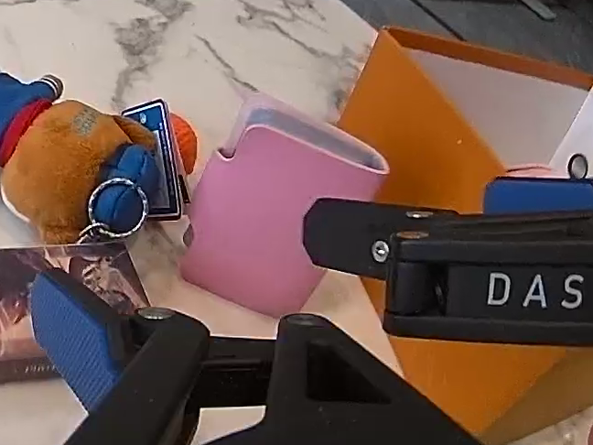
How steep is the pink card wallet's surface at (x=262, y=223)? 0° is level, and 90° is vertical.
89 degrees
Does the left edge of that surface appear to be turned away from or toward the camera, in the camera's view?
Away from the camera
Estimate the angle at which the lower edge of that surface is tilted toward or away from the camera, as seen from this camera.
36 degrees away from the camera
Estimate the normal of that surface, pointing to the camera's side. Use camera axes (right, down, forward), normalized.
(-0.10, 0.59, -0.80)
